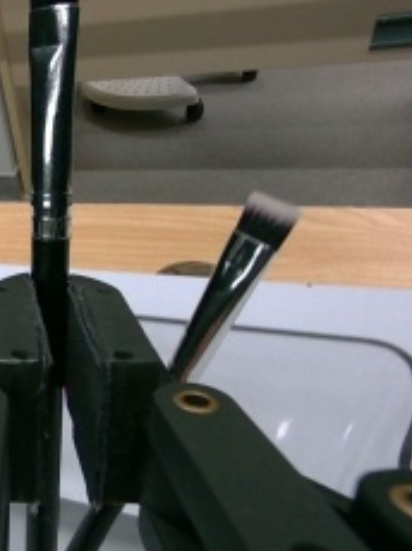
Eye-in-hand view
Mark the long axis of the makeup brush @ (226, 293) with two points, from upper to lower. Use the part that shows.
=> (278, 199) and (177, 380)
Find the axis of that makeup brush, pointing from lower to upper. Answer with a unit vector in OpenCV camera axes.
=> [0.41, -0.84, -0.36]
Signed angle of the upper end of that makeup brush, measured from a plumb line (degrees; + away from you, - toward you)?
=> 19
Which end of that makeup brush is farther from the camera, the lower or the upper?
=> lower
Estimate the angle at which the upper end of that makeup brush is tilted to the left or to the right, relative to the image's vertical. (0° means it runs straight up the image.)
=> right by 29 degrees
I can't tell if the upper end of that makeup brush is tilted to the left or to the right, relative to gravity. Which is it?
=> right
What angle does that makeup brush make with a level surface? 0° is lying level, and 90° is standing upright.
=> 63 degrees
